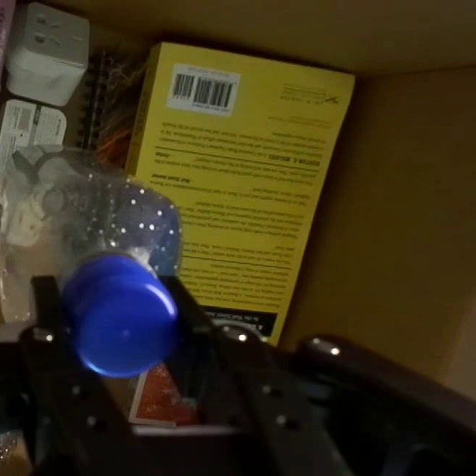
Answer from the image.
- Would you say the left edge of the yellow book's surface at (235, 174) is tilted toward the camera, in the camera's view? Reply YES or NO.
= YES
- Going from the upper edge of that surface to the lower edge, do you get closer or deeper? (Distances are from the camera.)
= deeper
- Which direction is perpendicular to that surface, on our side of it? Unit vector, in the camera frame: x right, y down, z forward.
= (0.46, 0.24, -0.85)
